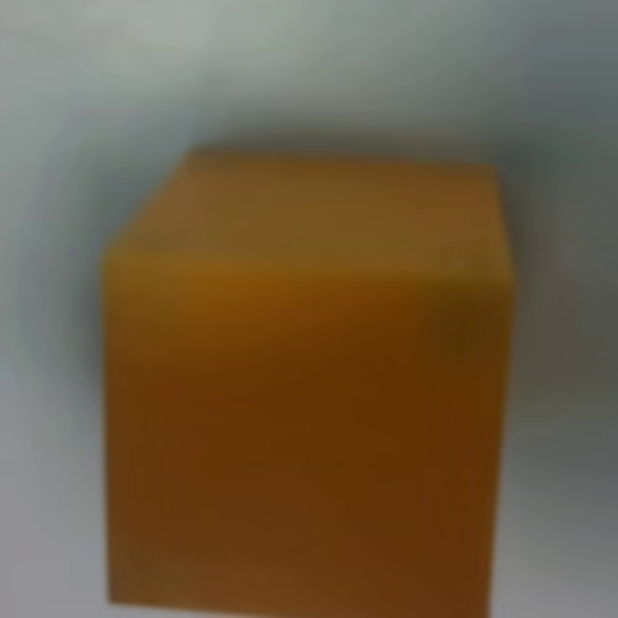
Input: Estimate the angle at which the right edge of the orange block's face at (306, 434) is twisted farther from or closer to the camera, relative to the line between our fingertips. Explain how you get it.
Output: Normal (right, down, forward): (-0.09, 0.33, -0.94)
Line between the fingertips: (1.00, 0.00, 0.04)
Result: closer by 7 degrees
